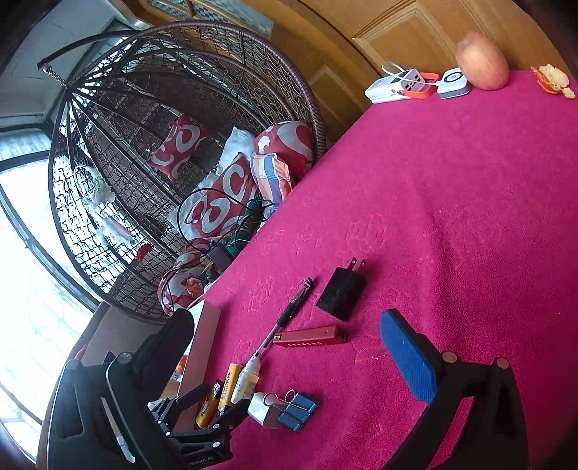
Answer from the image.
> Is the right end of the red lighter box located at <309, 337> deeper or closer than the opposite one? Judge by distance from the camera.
Closer
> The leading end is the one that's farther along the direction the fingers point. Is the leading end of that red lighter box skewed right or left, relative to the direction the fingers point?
Left
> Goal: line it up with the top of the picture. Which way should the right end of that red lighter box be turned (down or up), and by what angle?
Turn it down by 5 degrees
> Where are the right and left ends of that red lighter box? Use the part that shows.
<345, 333> and <272, 340>
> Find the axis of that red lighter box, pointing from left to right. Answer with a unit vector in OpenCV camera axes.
(0.67, -0.38, -0.64)
